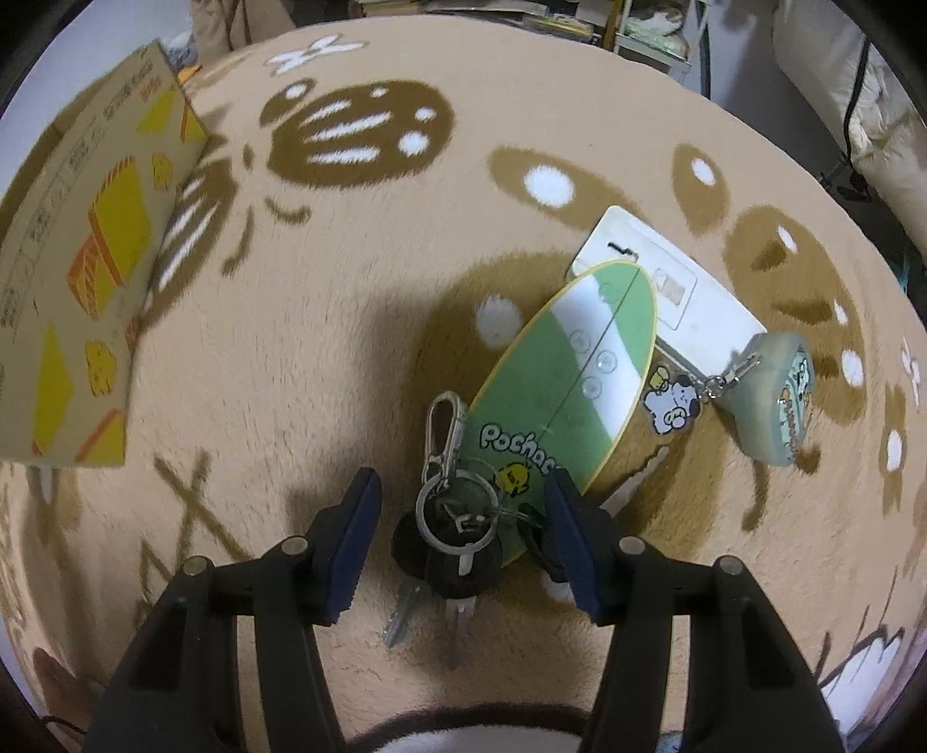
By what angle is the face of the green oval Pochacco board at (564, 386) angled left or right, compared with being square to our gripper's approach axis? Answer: left by 4°
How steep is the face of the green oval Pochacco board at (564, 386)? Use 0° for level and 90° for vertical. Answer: 5°
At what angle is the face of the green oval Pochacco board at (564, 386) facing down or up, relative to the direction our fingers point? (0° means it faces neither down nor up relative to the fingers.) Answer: up by 25°
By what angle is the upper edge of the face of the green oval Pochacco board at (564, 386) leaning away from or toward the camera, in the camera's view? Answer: away by 10°
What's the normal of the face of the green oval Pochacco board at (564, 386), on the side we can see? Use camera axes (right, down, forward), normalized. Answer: (-0.06, -0.20, -0.98)
